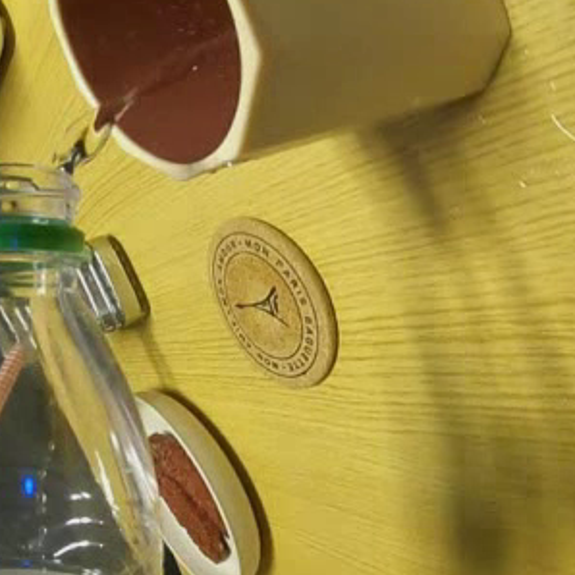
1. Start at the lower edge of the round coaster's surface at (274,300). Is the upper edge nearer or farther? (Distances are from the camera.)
nearer
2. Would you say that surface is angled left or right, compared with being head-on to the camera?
left
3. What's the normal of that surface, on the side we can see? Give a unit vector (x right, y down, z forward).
(-0.76, 0.35, -0.55)
